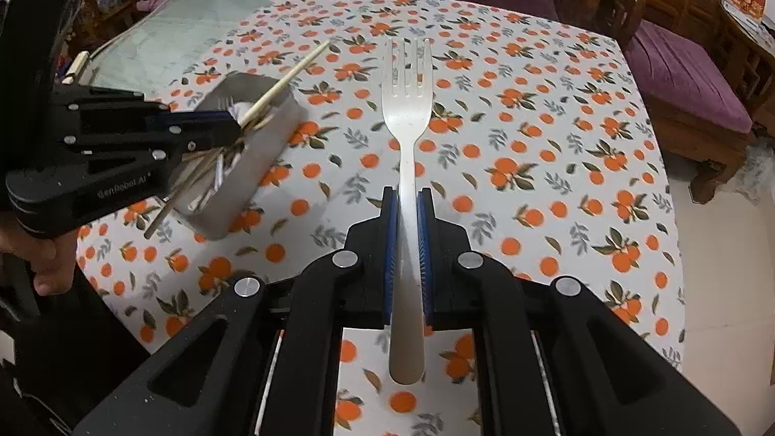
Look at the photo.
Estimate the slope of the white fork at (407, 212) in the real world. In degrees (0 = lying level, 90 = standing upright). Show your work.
Ends: lower (410, 384); upper (403, 37)
Axis, upper to lower (right, down, forward): x=-0.02, y=0.91, z=-0.41
Up: x=-0.04, y=-0.46, z=-0.89
Result: 3 degrees
